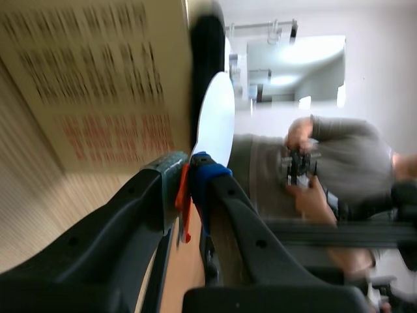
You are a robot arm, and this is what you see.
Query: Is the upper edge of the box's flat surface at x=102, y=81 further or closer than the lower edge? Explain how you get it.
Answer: Normal (right, down, forward): x=-0.14, y=0.62, z=-0.77
Result: closer
